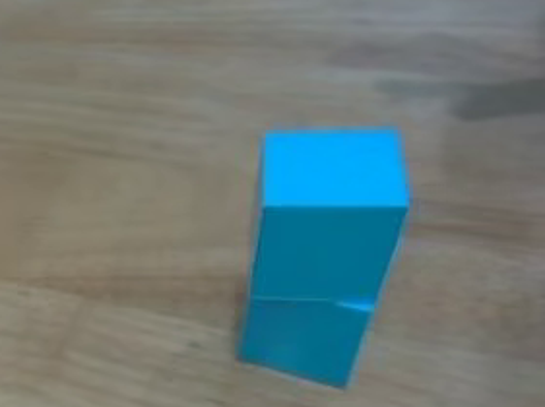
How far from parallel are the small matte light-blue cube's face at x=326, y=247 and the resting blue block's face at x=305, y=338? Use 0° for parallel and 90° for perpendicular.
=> 13°.
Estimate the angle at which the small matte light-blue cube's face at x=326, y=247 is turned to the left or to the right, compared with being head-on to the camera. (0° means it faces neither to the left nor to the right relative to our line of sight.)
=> To the right by 3°.
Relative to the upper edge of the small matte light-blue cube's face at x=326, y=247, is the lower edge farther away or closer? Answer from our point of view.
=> Farther away.
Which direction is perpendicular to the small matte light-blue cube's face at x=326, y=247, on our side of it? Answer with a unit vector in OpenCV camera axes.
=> [0.01, 0.62, -0.78]
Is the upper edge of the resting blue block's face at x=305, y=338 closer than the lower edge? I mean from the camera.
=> Yes.
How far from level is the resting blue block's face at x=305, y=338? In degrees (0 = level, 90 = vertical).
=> 90°.
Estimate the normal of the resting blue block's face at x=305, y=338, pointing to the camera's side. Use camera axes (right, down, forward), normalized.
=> [-0.22, 0.58, -0.78]
